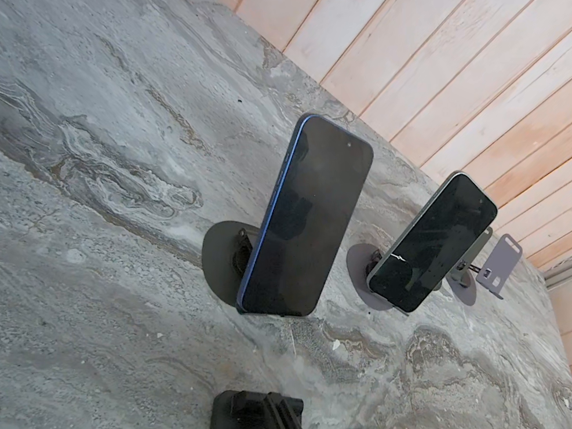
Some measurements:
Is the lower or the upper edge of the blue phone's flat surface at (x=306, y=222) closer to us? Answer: Upper
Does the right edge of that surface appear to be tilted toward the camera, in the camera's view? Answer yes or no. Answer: No
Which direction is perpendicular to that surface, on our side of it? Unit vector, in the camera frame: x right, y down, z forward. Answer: (0.40, 0.31, -0.86)
